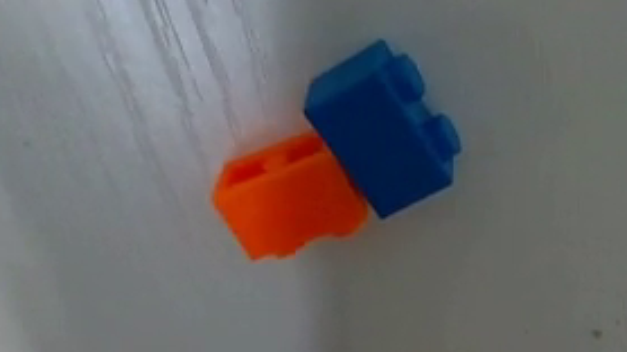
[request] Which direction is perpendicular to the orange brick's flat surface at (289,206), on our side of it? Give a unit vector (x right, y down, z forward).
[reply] (-0.09, 0.49, -0.87)
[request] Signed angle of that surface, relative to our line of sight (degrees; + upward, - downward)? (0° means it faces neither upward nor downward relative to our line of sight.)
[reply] -31
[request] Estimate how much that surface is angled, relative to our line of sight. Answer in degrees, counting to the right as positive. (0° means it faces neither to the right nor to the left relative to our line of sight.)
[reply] -7
